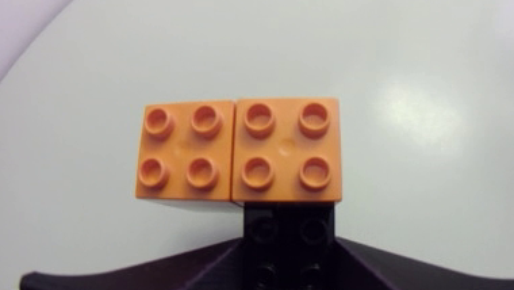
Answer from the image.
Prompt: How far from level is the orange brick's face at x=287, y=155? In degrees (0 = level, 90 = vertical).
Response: 17 degrees

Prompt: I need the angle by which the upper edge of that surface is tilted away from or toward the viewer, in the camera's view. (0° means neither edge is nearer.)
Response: away by 9 degrees

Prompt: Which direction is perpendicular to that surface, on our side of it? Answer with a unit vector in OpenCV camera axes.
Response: x=-0.15, y=-0.18, z=-0.97

